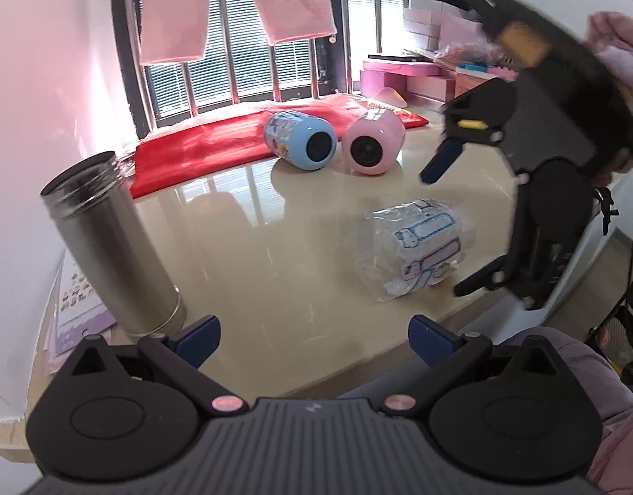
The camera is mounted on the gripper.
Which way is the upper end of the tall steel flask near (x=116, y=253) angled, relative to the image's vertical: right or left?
Left.
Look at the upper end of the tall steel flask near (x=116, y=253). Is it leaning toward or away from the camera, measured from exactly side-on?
Toward the camera.
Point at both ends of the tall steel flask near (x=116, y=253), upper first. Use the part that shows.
(x=75, y=164) and (x=170, y=335)
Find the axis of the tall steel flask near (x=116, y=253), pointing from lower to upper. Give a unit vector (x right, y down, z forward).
(-0.10, -0.77, -0.63)
